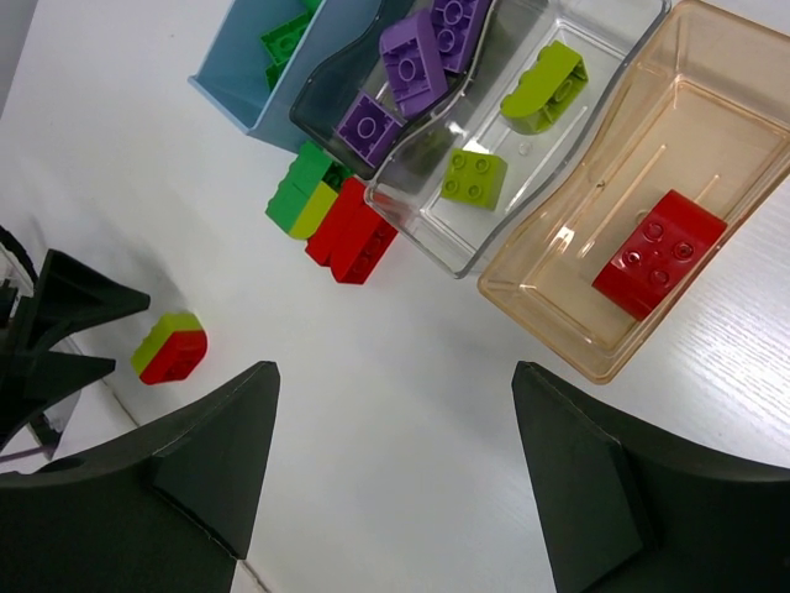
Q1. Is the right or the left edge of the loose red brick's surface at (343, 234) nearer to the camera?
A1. Right

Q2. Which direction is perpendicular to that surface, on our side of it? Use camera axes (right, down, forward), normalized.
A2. [-0.48, -0.03, -0.88]

